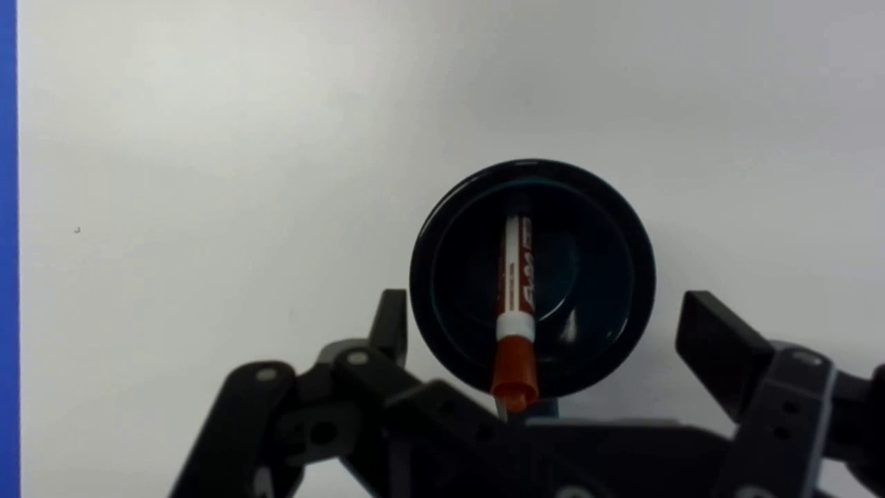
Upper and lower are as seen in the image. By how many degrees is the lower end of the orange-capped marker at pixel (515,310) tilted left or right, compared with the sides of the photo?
Left by 1°.
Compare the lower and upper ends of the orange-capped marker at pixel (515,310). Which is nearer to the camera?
Lower.
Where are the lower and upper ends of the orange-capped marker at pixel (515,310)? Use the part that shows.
(514,411) and (517,214)
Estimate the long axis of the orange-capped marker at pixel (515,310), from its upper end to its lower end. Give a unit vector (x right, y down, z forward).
(-0.11, 0.74, -0.67)
